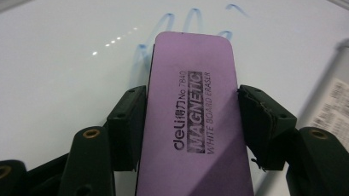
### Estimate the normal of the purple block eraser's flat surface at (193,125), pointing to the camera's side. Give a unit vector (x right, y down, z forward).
(0.06, -0.45, -0.89)

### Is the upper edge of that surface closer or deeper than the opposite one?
deeper

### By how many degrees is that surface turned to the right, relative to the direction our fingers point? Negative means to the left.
5

